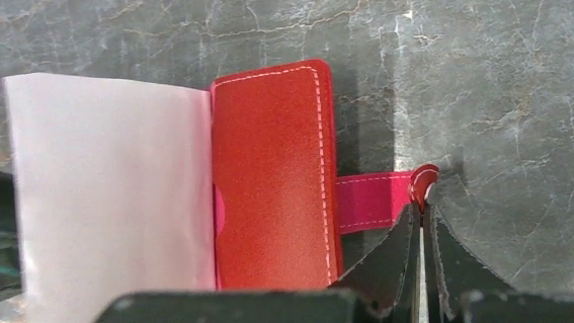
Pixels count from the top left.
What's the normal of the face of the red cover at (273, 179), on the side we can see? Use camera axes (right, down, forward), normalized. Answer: (-0.66, 0.01, -0.75)
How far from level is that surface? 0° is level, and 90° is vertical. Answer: 8 degrees
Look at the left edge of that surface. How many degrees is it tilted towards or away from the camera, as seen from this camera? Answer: 43 degrees away from the camera
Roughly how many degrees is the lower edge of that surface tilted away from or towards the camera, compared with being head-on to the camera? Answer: 3 degrees away from the camera
